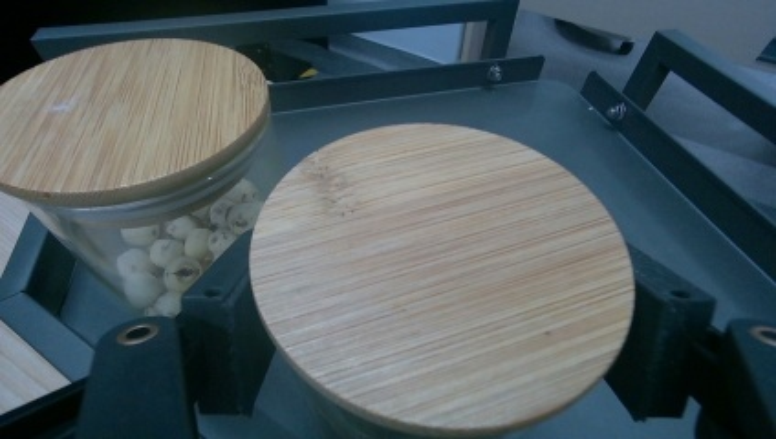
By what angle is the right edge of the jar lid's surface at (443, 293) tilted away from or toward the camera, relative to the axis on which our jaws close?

1° away from the camera

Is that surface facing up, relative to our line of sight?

yes

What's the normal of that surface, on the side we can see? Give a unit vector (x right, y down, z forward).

(0.02, -0.64, -0.77)

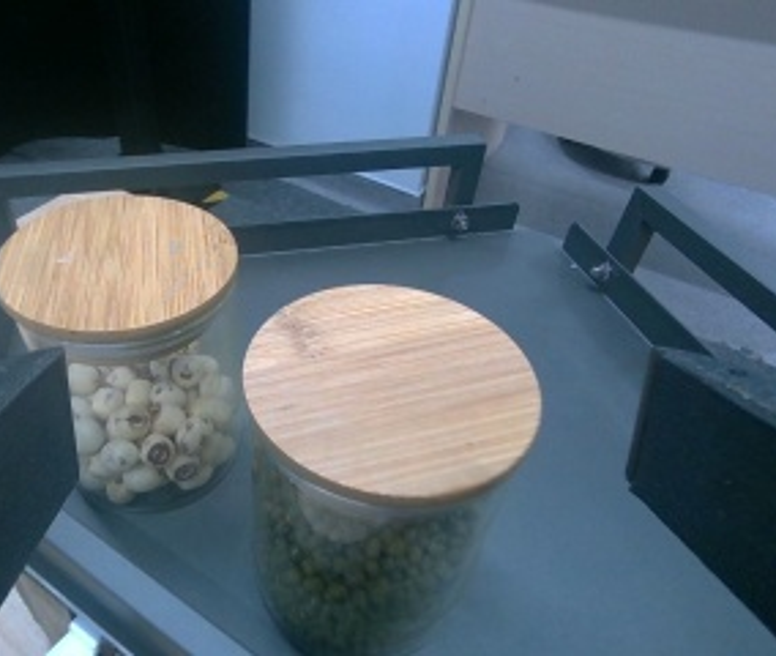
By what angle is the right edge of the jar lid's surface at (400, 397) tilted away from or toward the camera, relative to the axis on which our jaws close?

1° away from the camera

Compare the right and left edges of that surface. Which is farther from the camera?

the right edge

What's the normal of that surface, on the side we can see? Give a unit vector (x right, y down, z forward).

(0.12, -0.75, -0.65)

